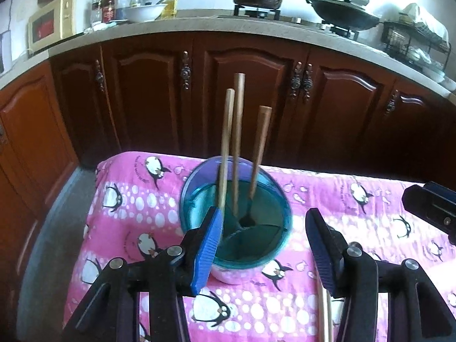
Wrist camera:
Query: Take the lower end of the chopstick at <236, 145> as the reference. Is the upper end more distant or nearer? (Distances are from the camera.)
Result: nearer
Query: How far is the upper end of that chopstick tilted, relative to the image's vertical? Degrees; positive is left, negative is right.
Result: -2
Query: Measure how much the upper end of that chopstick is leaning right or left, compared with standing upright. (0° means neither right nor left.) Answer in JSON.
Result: {"direction": "left", "degrees": 4}
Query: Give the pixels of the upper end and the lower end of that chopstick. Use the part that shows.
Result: <240, 73> and <234, 218>
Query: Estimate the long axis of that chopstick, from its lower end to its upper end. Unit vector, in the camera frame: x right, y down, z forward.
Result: x=0.01, y=-0.92, z=-0.39
